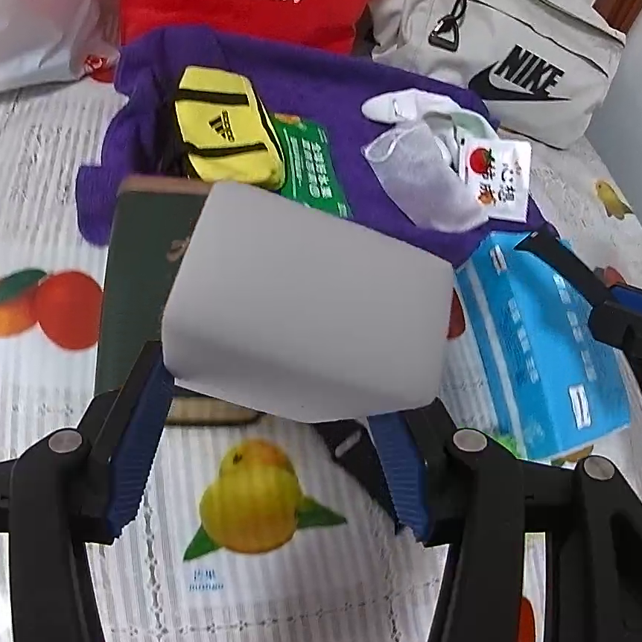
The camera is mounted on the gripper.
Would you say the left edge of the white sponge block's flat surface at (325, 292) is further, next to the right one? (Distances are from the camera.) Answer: no
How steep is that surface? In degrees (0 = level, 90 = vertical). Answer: 10°
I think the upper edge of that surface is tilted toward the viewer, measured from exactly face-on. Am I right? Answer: no
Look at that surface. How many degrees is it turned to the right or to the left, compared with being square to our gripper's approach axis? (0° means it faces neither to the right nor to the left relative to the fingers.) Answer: to the right by 16°
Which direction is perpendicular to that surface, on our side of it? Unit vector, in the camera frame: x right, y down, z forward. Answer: x=0.33, y=-0.25, z=-0.91
